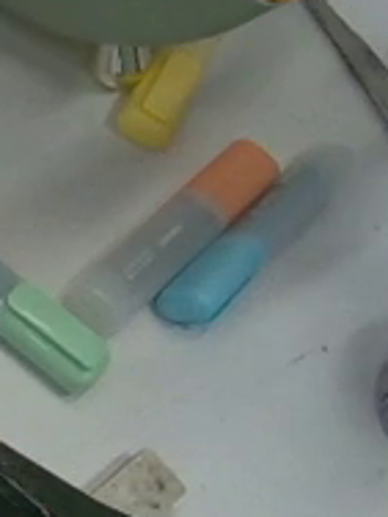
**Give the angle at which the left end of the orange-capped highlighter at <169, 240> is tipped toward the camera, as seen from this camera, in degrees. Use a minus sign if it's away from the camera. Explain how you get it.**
Ends: left <80, 321>; right <264, 152>
Axis, right to left (right, down, forward): [-0.60, 0.61, -0.52]
Result: 31

